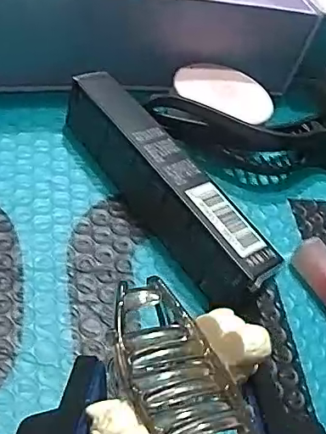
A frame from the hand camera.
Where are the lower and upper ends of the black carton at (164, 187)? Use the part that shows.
(256, 295) and (70, 80)
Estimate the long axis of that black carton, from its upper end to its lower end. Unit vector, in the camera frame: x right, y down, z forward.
[0.58, 0.70, -0.40]
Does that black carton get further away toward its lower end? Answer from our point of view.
No
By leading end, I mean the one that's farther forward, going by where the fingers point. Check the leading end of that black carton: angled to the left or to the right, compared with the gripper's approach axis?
Left
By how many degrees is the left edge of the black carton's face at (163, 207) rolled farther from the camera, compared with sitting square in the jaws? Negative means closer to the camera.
49
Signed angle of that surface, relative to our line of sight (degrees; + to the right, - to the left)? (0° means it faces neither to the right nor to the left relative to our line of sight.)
-51
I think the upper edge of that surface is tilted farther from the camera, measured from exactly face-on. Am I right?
No
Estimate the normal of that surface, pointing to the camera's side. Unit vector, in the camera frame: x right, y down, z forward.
[-0.75, 0.26, -0.61]
